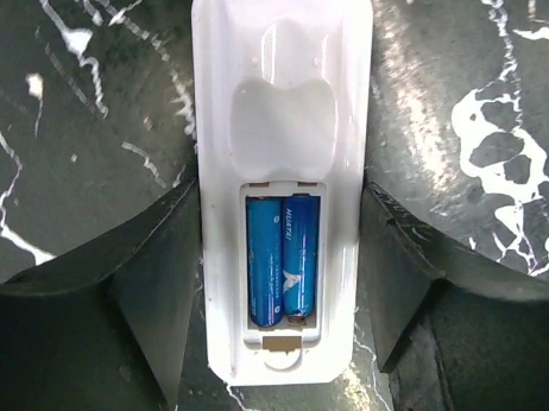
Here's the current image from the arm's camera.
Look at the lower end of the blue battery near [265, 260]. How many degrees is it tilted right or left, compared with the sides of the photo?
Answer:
1° right
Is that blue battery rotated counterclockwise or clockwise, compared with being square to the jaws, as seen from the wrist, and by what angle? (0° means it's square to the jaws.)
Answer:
1° counterclockwise
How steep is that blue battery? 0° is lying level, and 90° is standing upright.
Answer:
1°
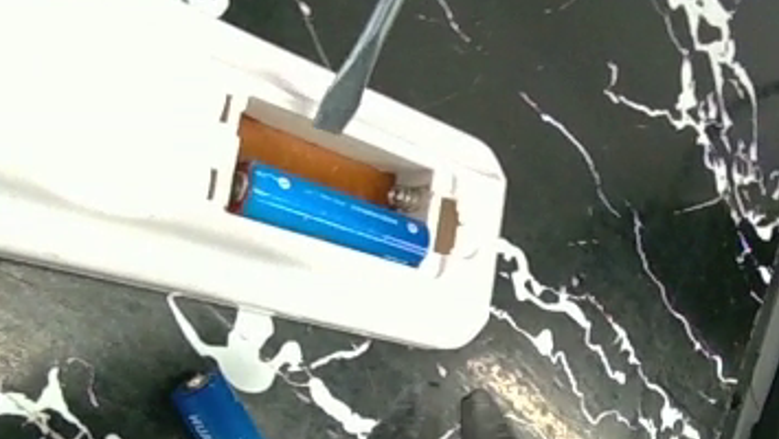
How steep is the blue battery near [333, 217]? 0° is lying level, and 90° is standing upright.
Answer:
0°
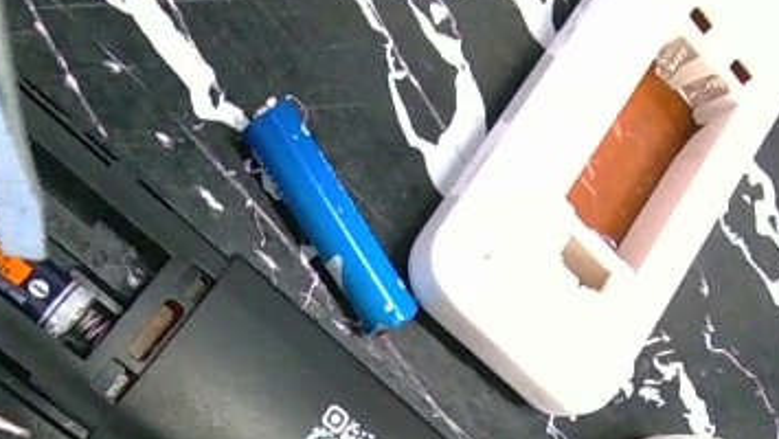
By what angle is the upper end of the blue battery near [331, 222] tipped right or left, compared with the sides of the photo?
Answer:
32° left
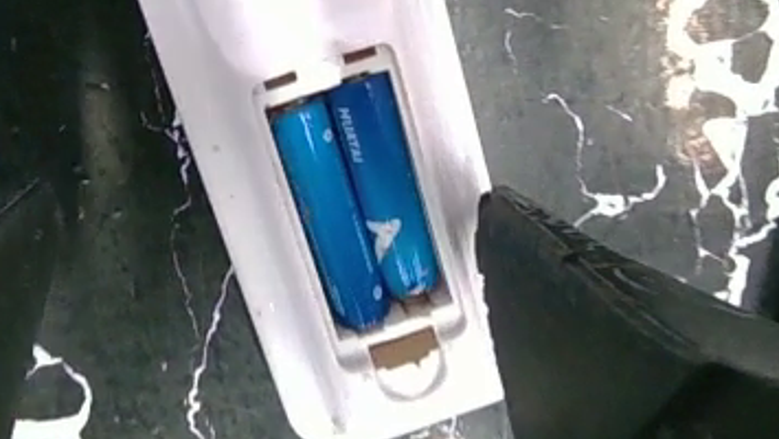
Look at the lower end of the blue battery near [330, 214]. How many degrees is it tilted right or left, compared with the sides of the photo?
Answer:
18° right
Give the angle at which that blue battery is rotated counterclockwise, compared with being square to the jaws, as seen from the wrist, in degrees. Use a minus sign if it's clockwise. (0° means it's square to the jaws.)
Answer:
21
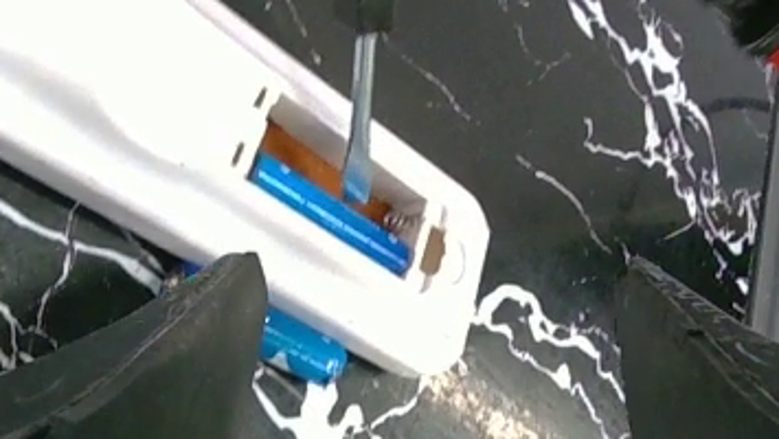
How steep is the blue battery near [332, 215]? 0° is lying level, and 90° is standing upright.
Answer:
4°
